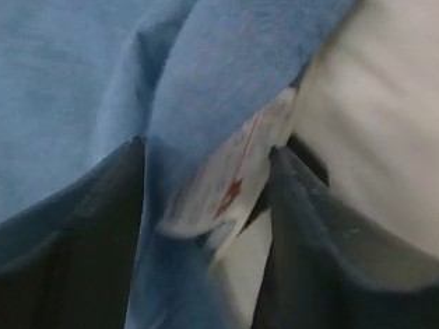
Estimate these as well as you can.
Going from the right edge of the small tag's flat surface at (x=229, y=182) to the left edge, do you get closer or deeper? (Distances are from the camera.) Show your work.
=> Normal (right, down, forward): x=0.59, y=0.58, z=-0.57
Result: Closer
